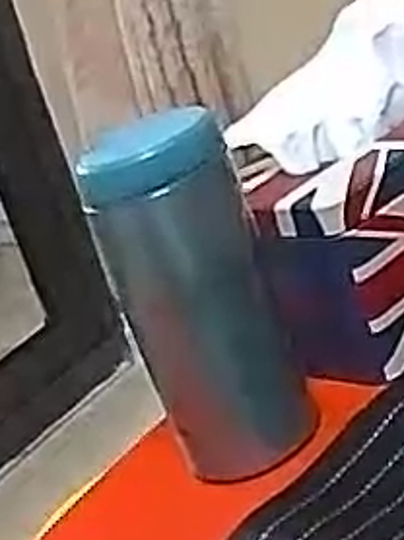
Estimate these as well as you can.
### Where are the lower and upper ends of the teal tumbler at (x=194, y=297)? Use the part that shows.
(x=258, y=472) and (x=138, y=120)

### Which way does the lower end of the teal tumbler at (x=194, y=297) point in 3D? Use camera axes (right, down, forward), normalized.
[0.32, 0.88, 0.36]

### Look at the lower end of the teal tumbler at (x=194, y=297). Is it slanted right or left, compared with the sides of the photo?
right

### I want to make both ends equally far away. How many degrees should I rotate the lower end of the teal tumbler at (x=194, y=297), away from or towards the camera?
turn it towards the camera by 22°

